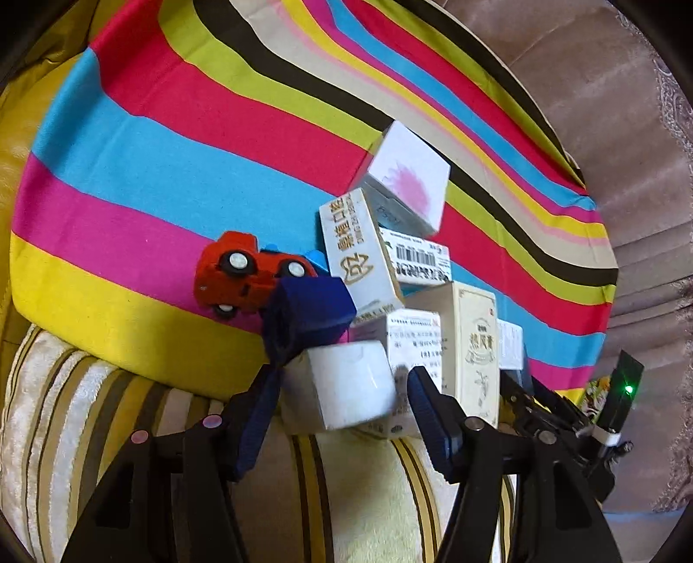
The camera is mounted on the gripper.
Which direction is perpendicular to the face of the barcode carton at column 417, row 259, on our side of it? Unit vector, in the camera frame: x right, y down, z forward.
(0.52, -0.26, -0.81)
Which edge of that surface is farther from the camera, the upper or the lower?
Upper
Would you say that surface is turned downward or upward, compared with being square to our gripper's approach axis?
Up
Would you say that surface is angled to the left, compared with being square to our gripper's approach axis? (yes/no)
No
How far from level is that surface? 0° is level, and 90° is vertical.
2°
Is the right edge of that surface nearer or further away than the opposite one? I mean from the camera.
Further away
